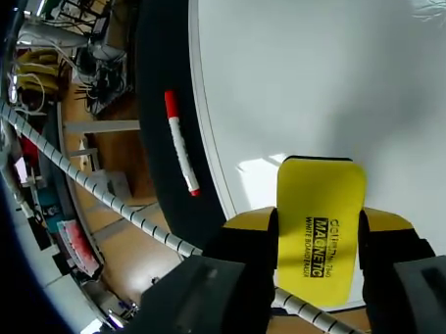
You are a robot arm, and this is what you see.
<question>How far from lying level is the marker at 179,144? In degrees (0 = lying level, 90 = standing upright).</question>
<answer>1 degree</answer>
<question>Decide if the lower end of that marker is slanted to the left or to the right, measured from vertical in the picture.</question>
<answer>To the right</answer>
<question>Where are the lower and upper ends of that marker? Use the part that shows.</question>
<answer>196,196 and 169,90</answer>
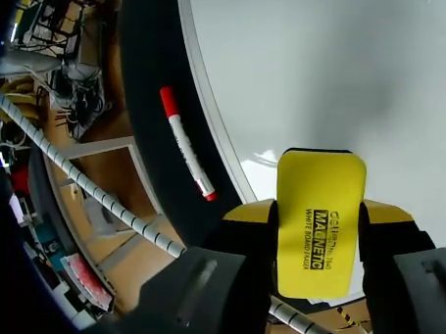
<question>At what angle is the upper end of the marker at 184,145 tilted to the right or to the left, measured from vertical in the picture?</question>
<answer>23 degrees to the left</answer>
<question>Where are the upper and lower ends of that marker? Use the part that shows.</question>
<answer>163,86 and 212,200</answer>
